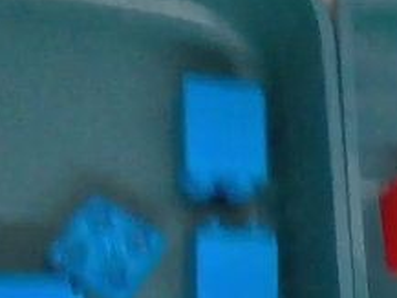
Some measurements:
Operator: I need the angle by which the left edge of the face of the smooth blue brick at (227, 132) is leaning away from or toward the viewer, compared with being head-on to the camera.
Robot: 11 degrees toward
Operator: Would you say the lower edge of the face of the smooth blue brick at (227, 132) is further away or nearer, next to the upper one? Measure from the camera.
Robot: nearer
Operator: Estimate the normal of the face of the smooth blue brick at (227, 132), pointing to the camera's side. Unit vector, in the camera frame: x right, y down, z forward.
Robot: x=0.15, y=-0.25, z=-0.96
